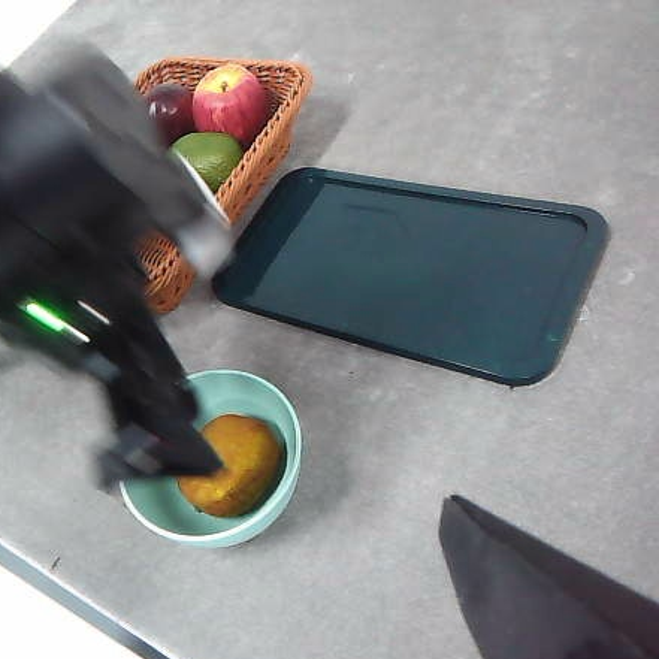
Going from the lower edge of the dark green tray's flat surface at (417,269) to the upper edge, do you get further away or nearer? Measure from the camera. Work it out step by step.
Normal (right, down, forward): [-0.15, -0.61, -0.78]
Result: Further away
